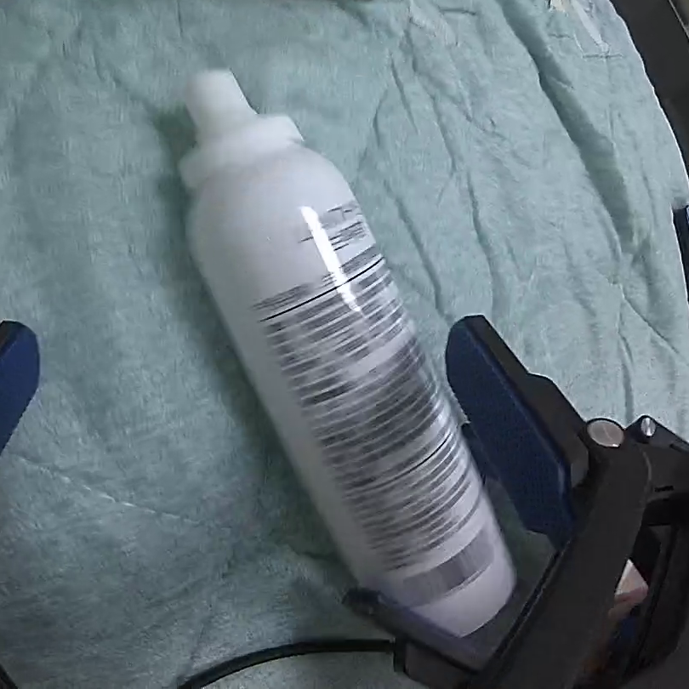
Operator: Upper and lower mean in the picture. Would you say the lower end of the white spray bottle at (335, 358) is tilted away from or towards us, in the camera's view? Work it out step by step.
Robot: Ends: lower (462, 636); upper (201, 72)
Axis, upper to lower (right, down, forward): (0.42, 0.90, 0.13)
Result: Away
